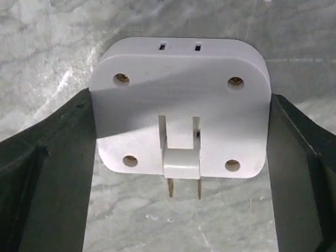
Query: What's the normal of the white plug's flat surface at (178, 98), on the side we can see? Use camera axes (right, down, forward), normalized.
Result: x=-0.15, y=0.62, z=-0.77
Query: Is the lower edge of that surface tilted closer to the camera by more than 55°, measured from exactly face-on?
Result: nope
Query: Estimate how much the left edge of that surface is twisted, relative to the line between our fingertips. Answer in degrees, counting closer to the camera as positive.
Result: -4
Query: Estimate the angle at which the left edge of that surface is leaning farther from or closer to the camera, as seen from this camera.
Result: 9° farther from the camera
